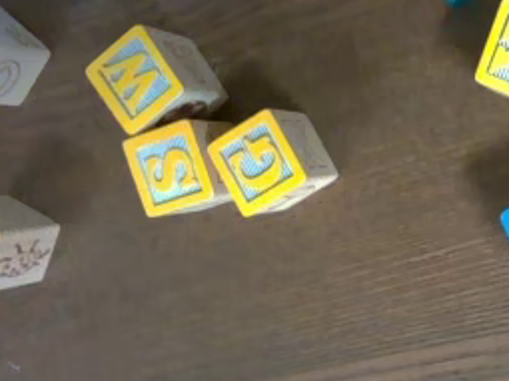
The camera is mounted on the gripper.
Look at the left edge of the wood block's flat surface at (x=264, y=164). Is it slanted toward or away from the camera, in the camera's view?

Away

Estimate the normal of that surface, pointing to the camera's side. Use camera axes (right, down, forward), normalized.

[-0.47, 0.06, -0.88]

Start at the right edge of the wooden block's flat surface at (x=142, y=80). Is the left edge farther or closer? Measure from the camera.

Farther

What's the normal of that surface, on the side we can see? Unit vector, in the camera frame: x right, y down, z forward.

[-0.49, 0.04, -0.87]

